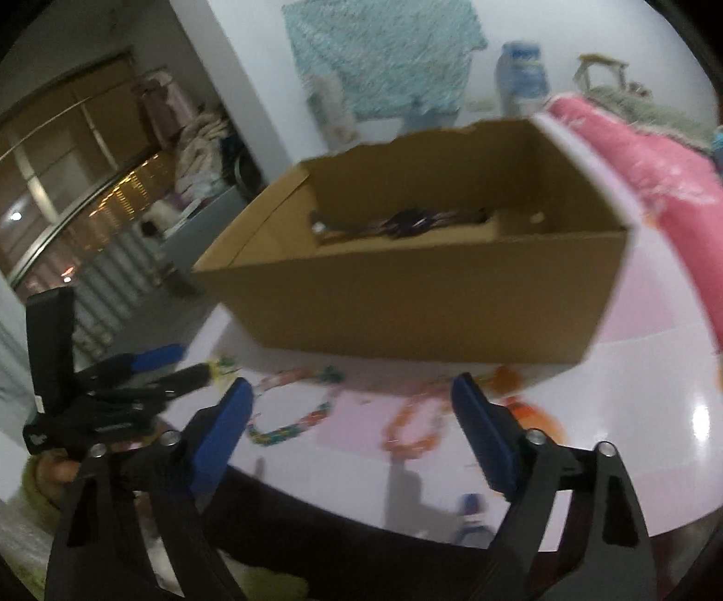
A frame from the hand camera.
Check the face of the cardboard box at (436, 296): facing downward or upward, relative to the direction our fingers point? downward
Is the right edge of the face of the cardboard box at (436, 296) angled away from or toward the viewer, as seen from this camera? toward the viewer
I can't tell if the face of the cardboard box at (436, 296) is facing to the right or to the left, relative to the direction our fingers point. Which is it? to the left
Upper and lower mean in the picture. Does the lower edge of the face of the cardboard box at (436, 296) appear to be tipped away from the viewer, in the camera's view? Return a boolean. true
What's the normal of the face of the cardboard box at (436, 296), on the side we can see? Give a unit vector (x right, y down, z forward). [-0.26, 0.78, -0.57]
